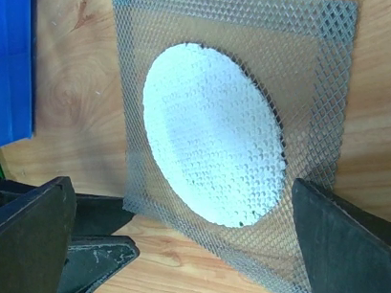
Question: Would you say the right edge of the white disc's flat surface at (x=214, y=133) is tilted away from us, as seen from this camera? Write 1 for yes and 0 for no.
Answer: 0

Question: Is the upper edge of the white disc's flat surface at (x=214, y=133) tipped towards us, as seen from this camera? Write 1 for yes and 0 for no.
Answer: 1

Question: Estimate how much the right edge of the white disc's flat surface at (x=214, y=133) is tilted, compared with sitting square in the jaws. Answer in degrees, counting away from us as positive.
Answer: -46

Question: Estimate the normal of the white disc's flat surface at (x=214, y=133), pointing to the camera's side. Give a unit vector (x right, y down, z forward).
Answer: x=-0.72, y=0.33, z=-0.61

